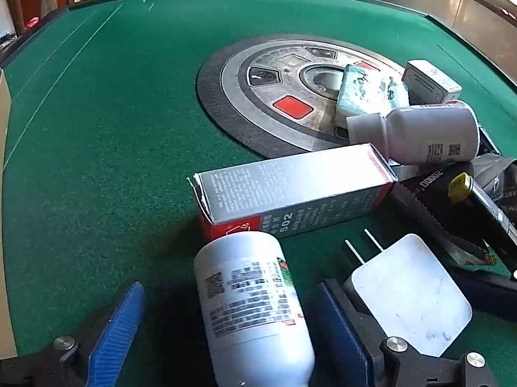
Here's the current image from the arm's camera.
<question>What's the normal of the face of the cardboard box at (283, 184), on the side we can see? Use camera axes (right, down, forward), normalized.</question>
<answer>x=0.10, y=-0.58, z=-0.81</answer>
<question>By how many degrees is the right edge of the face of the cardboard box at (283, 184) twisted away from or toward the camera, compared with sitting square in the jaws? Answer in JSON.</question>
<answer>{"direction": "none", "degrees": 0}</answer>
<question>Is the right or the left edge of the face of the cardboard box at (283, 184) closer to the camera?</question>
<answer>the left edge</answer>
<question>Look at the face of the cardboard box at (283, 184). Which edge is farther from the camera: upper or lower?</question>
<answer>the upper edge</answer>
